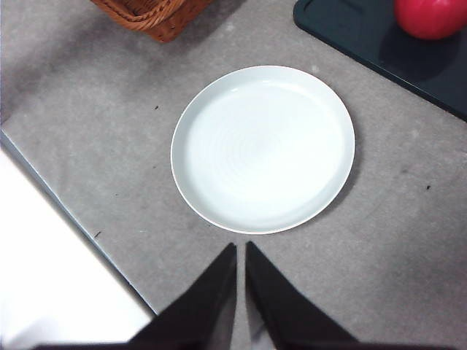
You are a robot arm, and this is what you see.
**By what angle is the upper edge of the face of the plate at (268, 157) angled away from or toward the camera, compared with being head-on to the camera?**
23 degrees away.

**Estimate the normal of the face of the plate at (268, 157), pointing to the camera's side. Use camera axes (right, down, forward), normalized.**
(-0.21, -0.33, -0.92)

